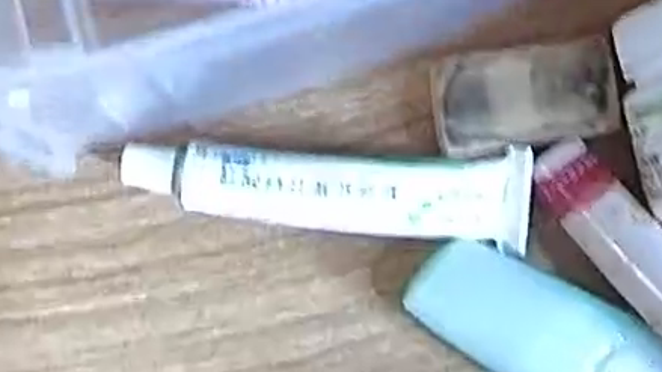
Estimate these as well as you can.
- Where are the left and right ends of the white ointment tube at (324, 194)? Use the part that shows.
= (119, 163) and (531, 203)
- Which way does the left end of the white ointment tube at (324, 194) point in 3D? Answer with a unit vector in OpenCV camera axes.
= [-0.99, -0.11, -0.03]
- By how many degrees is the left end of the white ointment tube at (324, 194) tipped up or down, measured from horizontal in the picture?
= 5° up
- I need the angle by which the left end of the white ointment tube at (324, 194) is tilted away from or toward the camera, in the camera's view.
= 1° toward
